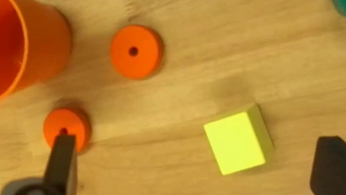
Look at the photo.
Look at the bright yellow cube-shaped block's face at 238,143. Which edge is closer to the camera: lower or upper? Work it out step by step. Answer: Normal (right, down, forward): x=-0.20, y=0.13, z=-0.97
Result: Upper
